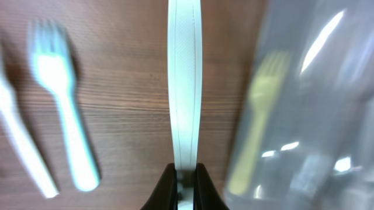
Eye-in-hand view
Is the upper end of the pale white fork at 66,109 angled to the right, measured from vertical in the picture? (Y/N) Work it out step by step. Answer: Ends: upper 42,20; lower 89,191
Result: N
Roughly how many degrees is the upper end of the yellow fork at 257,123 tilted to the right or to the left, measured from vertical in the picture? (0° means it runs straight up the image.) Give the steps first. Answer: Ends: upper 277,50; lower 237,195
Result: 16 degrees right
